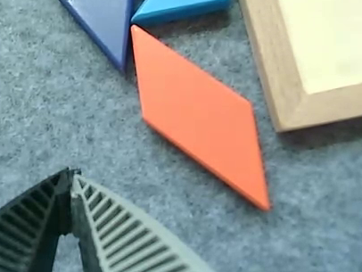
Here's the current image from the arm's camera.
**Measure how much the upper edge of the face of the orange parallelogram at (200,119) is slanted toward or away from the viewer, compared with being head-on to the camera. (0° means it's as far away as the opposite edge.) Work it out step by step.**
Normal (right, down, forward): [0.00, -0.10, -1.00]
Result: 8 degrees away from the viewer

